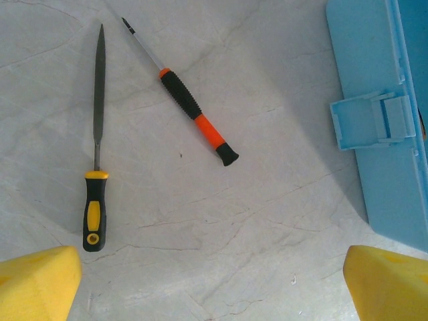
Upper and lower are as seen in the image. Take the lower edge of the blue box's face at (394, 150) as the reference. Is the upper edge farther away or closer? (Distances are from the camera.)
Closer.

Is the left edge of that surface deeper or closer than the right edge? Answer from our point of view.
Deeper.

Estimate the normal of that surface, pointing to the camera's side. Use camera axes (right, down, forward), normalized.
[-0.95, 0.26, -0.13]

